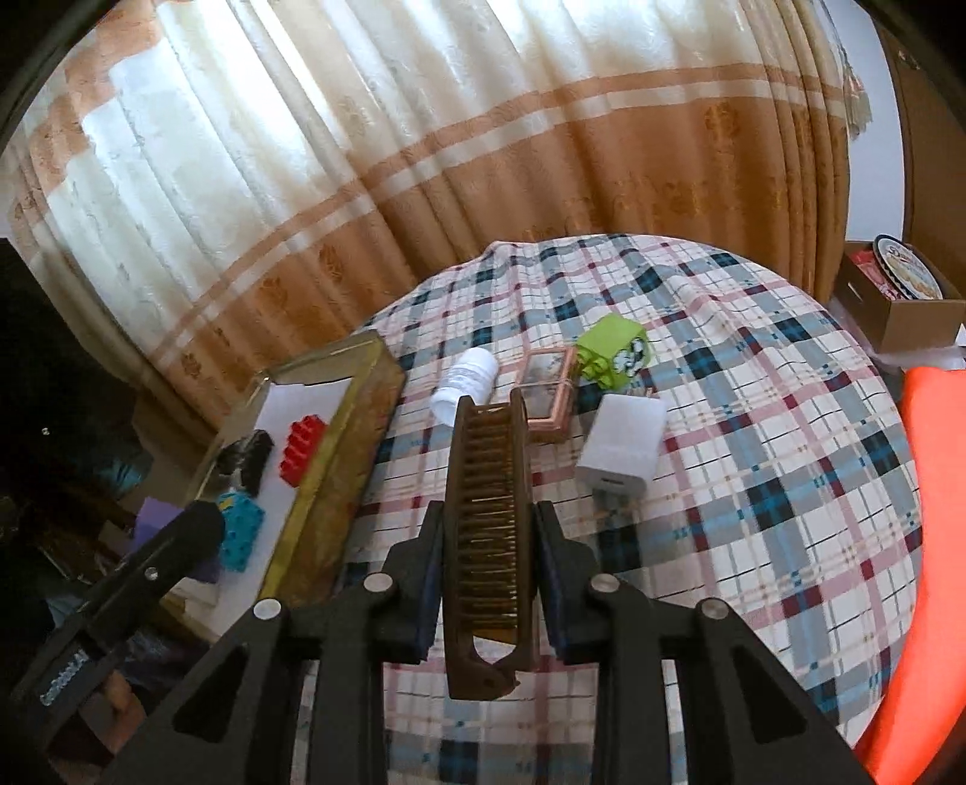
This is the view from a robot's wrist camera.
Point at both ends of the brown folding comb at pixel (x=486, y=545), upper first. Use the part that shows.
(x=491, y=387) and (x=481, y=700)
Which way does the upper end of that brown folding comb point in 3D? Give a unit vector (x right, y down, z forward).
x=0.04, y=-0.78, z=0.62
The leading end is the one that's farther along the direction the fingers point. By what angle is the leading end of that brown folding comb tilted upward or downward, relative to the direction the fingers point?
41 degrees upward.
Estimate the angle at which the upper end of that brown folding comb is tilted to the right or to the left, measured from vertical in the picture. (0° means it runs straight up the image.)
2 degrees to the right.
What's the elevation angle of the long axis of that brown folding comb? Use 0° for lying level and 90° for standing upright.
7 degrees.
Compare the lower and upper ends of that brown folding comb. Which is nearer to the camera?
The lower end.
